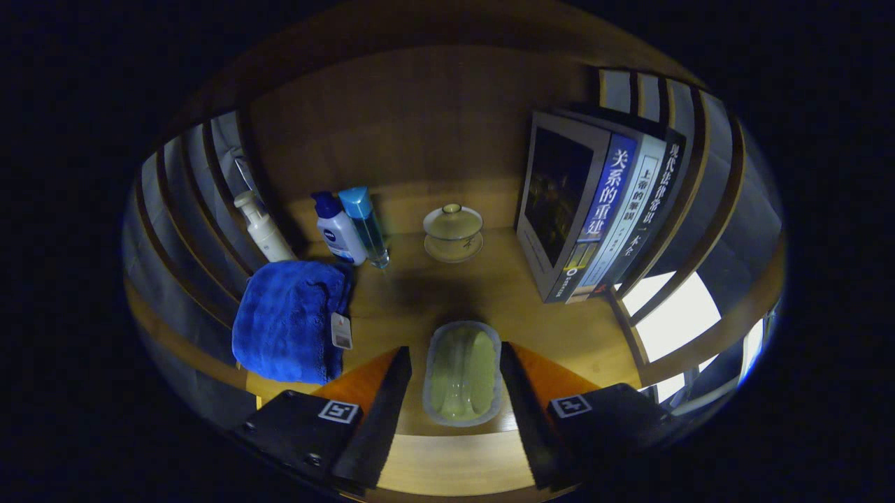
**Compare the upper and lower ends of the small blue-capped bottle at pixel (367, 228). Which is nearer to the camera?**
Upper

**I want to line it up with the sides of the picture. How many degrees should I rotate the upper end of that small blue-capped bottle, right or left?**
Turn it 22° right

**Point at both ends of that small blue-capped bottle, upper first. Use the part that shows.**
(351, 187) and (384, 267)

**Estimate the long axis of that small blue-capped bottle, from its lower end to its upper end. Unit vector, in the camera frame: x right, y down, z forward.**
(-0.03, -0.67, -0.74)

